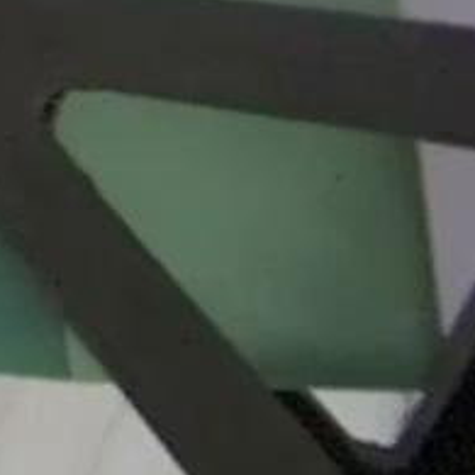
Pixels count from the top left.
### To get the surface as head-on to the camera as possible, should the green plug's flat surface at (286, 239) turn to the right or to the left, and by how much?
turn it 13 degrees to the left

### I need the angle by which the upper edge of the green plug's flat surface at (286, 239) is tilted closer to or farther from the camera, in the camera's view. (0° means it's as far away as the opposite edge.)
8 degrees closer to the camera

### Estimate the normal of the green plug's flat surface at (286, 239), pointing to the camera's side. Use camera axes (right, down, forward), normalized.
(0.20, 0.14, -0.97)

